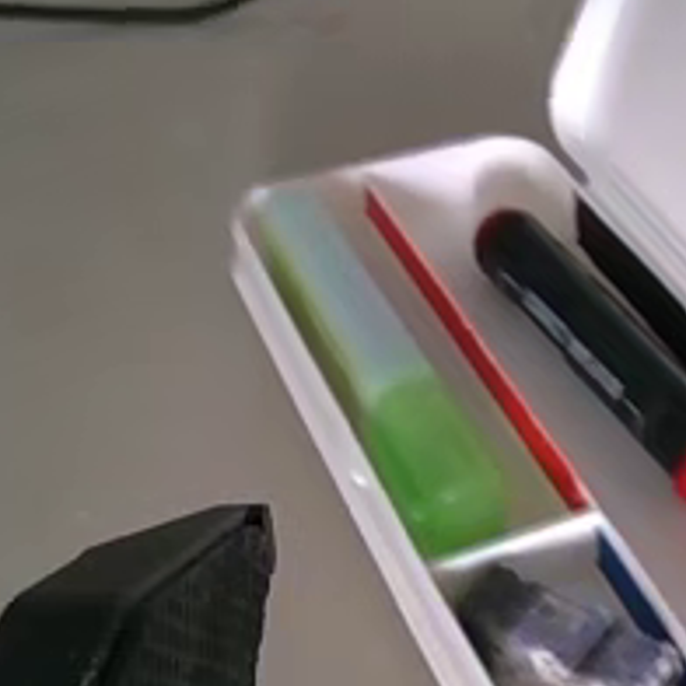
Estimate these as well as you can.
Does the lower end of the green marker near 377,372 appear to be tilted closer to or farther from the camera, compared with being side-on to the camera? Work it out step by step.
Ends: lower 480,544; upper 272,195
Axis, upper to lower (right, down, forward): [0.33, 0.58, -0.74]
Result: closer to the camera
